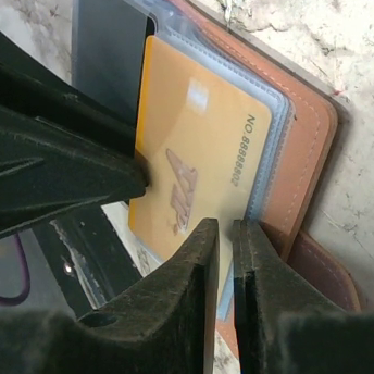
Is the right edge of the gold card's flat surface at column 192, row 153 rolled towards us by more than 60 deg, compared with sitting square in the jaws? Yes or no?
No
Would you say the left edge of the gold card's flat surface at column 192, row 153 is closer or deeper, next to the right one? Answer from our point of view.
Deeper
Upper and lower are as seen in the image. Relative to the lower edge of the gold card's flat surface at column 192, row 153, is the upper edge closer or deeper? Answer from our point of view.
Closer
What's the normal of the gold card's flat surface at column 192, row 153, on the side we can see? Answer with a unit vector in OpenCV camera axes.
[-0.79, 0.22, -0.57]
